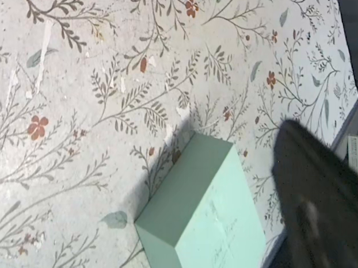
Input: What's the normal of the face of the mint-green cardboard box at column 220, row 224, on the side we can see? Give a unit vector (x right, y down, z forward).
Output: [0.80, 0.20, -0.57]
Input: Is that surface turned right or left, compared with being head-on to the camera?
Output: right
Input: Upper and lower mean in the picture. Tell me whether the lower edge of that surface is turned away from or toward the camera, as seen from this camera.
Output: away
